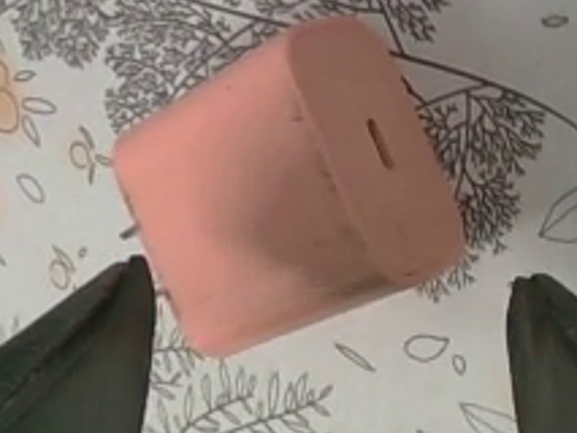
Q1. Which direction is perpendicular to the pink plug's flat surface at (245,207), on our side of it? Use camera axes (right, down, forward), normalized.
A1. (-0.59, 0.22, -0.78)

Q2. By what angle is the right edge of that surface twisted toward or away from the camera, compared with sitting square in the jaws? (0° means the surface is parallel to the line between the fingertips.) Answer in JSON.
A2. {"direction": "toward", "degrees": 33}

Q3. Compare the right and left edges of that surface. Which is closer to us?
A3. Right.

